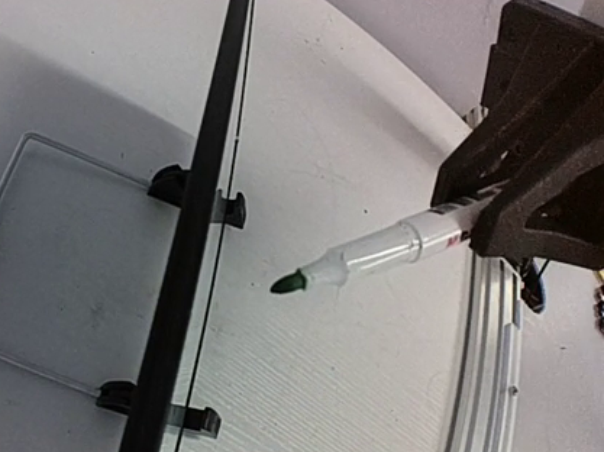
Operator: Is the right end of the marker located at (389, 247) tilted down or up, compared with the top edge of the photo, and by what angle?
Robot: Up by 22 deg.
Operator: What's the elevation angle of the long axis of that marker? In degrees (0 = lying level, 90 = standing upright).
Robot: 19 deg.
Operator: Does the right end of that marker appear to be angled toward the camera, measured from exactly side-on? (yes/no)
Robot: No.
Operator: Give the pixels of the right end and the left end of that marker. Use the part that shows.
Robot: (505, 199) and (271, 292)
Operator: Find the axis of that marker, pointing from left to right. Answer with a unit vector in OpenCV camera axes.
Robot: [0.84, -0.28, 0.46]
